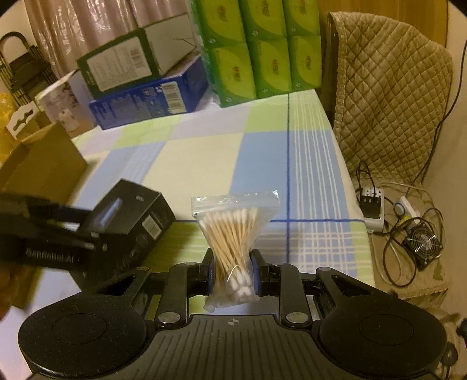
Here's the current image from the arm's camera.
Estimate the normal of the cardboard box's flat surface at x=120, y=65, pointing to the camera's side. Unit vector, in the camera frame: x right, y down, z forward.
[-0.13, 0.77, -0.62]
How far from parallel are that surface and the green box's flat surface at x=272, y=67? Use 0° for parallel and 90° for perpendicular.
21 deg
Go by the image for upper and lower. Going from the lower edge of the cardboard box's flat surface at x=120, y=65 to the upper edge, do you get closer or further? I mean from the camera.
closer
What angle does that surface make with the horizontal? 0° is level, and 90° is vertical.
90 deg
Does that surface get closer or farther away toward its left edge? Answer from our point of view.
farther away
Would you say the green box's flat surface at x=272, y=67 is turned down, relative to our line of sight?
yes
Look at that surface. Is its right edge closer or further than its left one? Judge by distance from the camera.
further
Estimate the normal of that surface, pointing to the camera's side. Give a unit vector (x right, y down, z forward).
[0.22, 0.69, -0.69]
